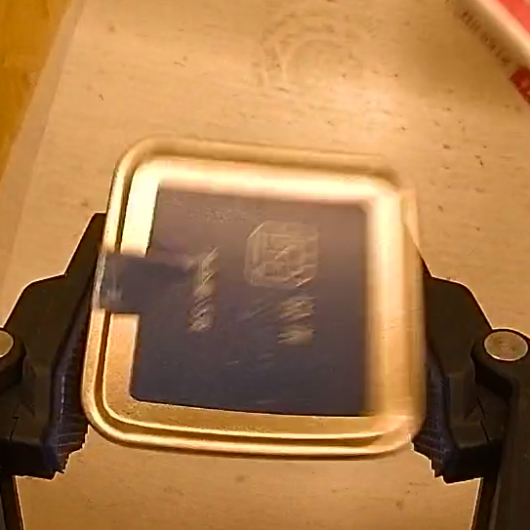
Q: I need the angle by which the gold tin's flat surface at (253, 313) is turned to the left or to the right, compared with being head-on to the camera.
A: 6 degrees right
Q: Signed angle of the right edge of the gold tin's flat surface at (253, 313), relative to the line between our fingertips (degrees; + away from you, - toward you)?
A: 4
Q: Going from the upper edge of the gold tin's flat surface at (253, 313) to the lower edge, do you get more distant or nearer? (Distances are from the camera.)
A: nearer
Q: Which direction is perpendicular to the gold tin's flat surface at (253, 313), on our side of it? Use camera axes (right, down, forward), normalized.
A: (0.12, -0.26, -0.96)
